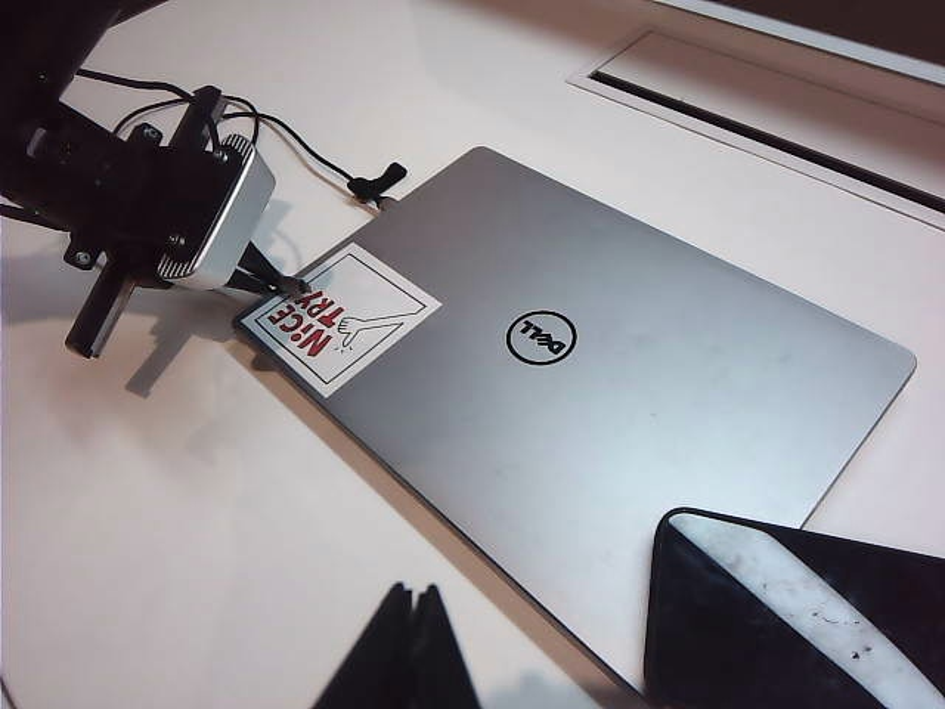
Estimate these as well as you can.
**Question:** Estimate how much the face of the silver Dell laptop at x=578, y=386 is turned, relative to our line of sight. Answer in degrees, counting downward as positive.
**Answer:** -35

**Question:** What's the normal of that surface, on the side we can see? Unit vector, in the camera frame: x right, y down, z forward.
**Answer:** x=-0.13, y=-0.61, z=-0.78

